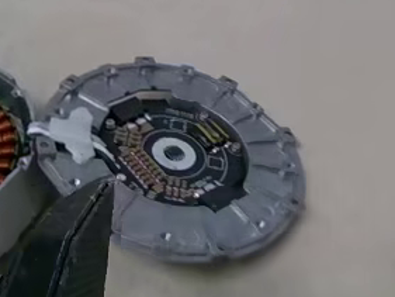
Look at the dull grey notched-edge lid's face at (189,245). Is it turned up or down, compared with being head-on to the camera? Up.
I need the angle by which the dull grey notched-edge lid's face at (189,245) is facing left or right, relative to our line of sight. Right by 17°.
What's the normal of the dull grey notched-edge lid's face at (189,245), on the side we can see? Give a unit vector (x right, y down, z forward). (0.25, -0.69, -0.68)
